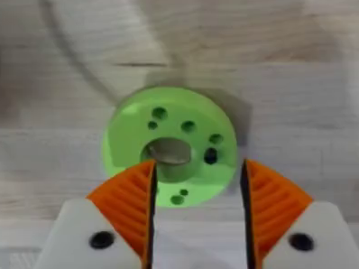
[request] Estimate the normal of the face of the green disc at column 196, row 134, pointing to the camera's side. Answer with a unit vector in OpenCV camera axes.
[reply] x=-0.06, y=0.54, z=-0.84
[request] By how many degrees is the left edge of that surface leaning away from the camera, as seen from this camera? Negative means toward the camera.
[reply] 2
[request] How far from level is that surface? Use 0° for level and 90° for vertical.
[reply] 1 degree
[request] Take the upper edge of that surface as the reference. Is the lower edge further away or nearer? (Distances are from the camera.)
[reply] Further away
